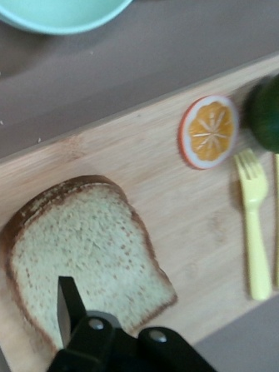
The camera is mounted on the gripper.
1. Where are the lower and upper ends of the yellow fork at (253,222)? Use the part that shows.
(260,301) and (248,148)
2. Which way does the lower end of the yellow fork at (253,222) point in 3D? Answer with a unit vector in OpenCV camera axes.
(0.17, 0.87, 0.47)
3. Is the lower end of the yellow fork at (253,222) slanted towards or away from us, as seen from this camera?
away
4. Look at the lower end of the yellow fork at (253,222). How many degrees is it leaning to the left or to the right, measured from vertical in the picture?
right by 4°
